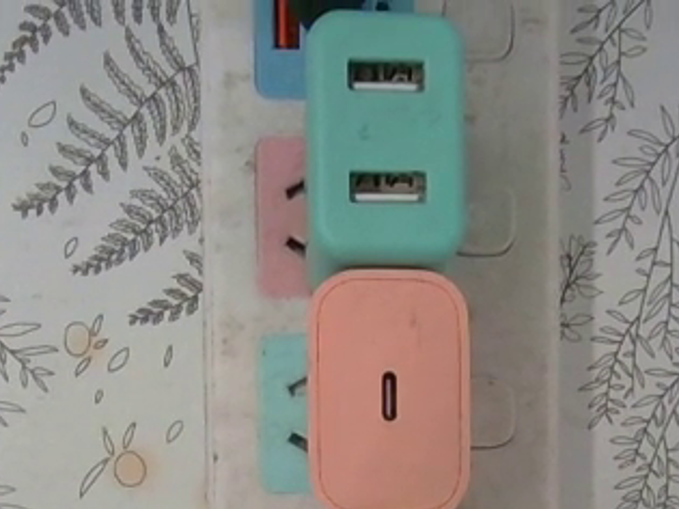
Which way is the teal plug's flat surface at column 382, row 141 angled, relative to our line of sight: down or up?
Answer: up
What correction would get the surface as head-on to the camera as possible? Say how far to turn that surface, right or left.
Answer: turn it 3° left
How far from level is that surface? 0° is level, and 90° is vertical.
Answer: 1°
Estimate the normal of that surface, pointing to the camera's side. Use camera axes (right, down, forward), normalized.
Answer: (0.00, -0.25, -0.97)
